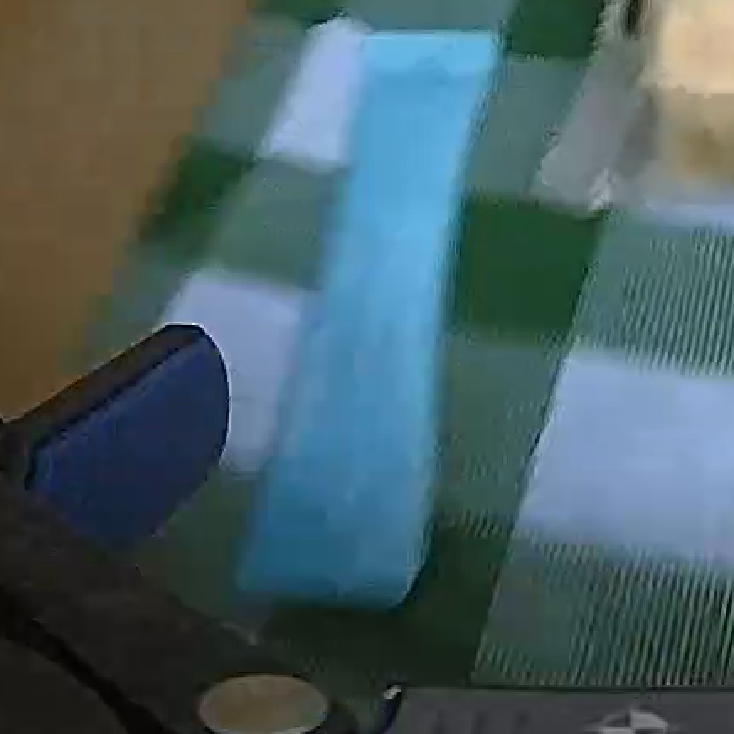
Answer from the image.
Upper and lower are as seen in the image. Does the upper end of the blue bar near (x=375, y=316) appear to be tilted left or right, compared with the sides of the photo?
right
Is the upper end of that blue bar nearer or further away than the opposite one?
further away
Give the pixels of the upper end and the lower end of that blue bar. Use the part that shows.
(x=436, y=19) and (x=323, y=613)
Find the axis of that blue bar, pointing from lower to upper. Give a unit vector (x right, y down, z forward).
(0.17, -0.85, 0.50)
